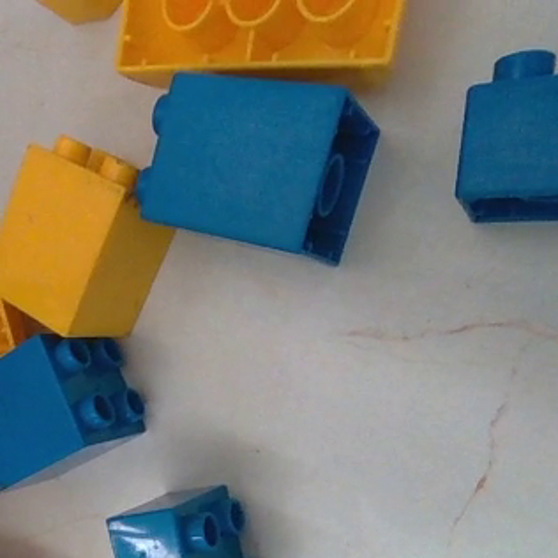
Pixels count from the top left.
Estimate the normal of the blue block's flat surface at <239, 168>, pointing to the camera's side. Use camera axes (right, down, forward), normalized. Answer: [-0.32, -0.09, -0.94]
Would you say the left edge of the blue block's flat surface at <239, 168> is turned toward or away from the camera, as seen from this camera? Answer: Away.
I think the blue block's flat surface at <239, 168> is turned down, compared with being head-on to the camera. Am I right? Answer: No.
